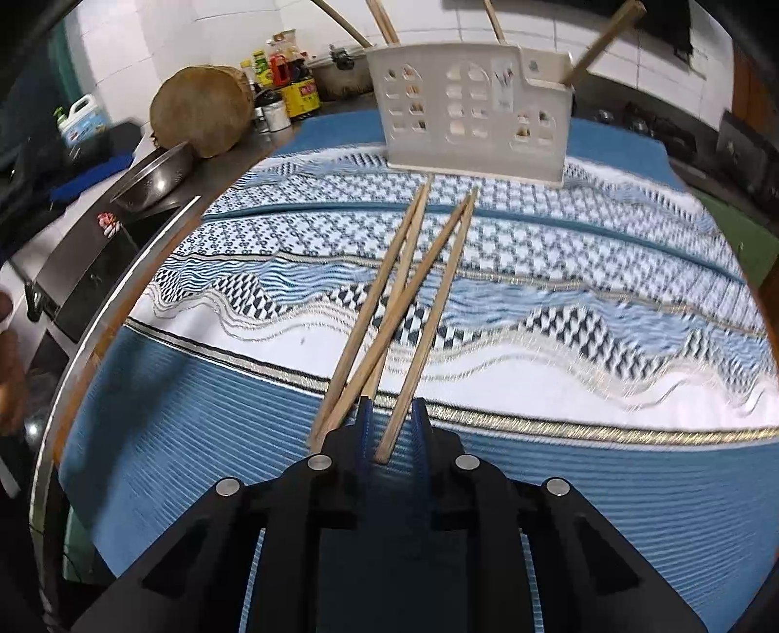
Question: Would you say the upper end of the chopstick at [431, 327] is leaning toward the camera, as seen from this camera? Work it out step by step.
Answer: Ends: upper [475, 189]; lower [380, 463]
Axis, lower to upper (right, down, forward): (0.35, -0.77, 0.53)
Result: No.

